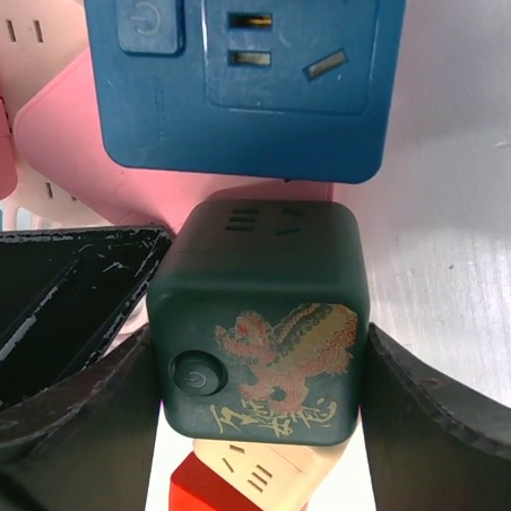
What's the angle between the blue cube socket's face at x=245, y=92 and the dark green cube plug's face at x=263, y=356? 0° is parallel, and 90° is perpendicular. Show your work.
Normal (right, down, forward): (-0.16, 0.44, -0.89)
Other normal: (-0.11, 0.43, -0.90)
Result: 3 degrees.
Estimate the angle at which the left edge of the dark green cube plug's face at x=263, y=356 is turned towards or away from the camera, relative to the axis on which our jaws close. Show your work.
Normal (right, down, forward): (-0.11, 0.43, -0.90)
Line between the fingertips: (1.00, 0.00, -0.03)
Result: Away from the camera by 5 degrees.
